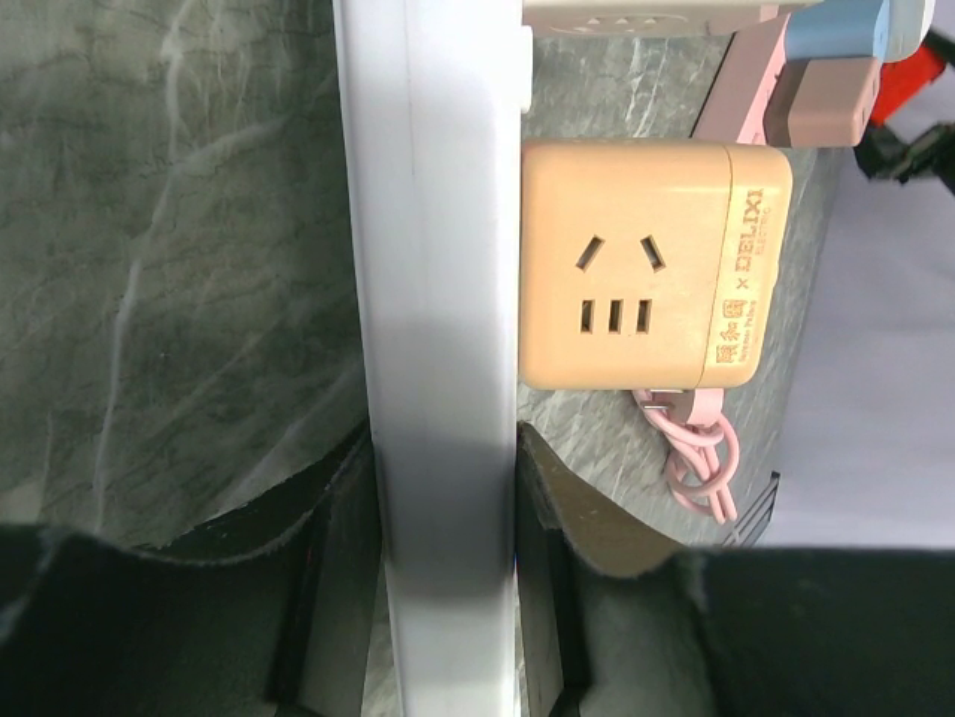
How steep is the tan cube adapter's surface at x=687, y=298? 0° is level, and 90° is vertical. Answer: 48 deg
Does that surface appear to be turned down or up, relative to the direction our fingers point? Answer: up
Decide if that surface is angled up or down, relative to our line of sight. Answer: down
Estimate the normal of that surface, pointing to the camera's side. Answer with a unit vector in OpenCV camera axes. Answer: x=0.02, y=0.36, z=-0.93
